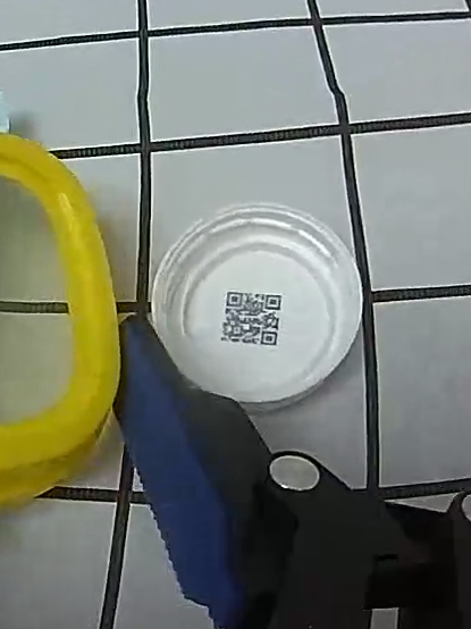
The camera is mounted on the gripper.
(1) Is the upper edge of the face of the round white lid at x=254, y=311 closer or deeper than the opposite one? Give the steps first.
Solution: Normal (right, down, forward): (0.00, -0.37, -0.93)
Result: Deeper.
